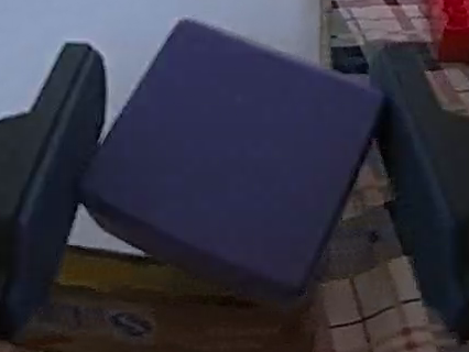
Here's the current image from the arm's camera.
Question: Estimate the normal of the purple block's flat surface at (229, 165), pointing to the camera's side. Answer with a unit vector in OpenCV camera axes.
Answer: x=-0.04, y=-0.32, z=-0.95

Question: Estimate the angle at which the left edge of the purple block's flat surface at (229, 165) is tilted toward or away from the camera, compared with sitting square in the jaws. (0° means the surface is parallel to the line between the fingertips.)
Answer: away by 3 deg

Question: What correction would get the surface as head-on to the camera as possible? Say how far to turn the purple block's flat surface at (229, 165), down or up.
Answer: turn it down by 20 deg

